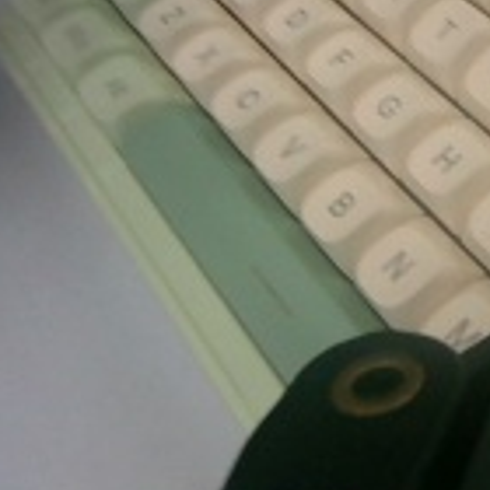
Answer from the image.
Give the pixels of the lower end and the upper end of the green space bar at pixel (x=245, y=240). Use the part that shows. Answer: (x=338, y=360) and (x=146, y=113)
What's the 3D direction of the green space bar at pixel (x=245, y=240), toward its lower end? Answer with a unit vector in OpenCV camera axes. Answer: (0.44, 0.61, -0.66)
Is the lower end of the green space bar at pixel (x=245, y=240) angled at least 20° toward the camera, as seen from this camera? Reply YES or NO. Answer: YES
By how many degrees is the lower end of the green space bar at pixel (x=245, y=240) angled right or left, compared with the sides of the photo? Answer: 38° right
